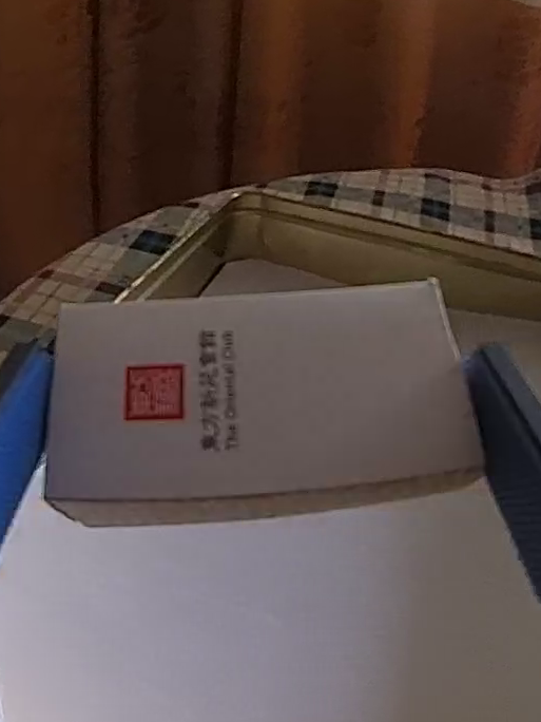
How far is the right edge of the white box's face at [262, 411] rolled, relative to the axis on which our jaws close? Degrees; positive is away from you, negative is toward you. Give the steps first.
Normal (right, down, forward): (-0.02, -0.41, -0.91)
Line between the fingertips: (1.00, 0.00, 0.04)
Result: -3

